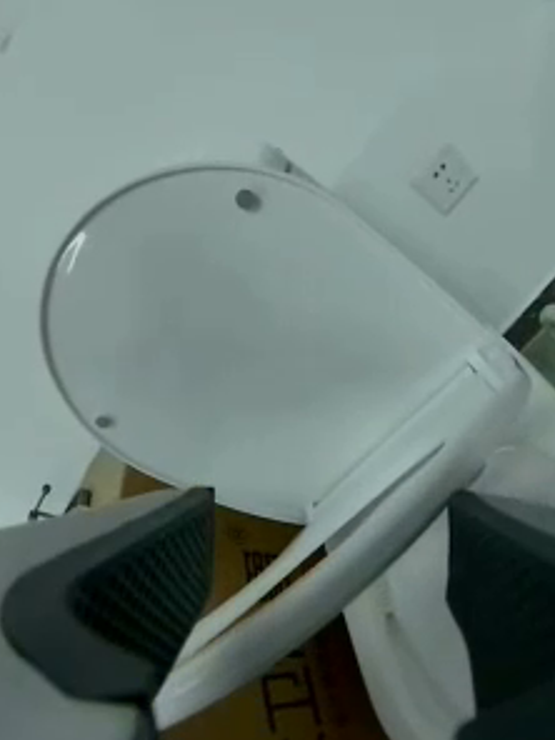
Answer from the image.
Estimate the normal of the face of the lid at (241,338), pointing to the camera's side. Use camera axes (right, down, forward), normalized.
x=0.04, y=0.60, z=-0.80
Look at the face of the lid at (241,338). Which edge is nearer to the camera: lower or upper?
Upper
